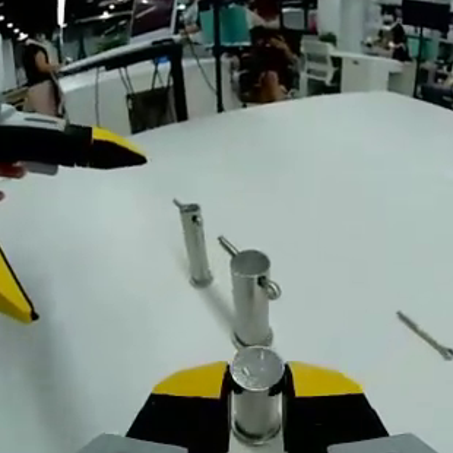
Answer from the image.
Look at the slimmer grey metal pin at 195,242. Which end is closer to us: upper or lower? upper
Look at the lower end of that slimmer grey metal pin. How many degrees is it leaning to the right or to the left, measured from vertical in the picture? 9 degrees right
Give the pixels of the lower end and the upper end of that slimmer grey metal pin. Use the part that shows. 202,286 and 188,197
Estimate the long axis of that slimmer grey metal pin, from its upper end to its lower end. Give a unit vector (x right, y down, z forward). (0.07, 0.83, 0.55)
